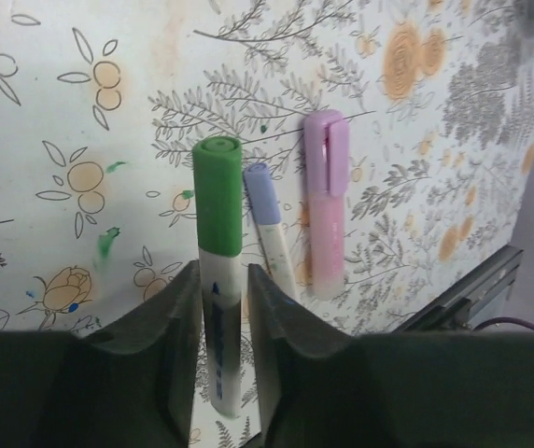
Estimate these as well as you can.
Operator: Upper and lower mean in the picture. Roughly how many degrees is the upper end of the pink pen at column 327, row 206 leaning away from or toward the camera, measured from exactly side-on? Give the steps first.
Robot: Ends: upper column 326, row 110; lower column 328, row 300
Axis, lower to upper (right, down, forward): x=-0.09, y=-0.87, z=-0.48
Result: Toward by 28 degrees.
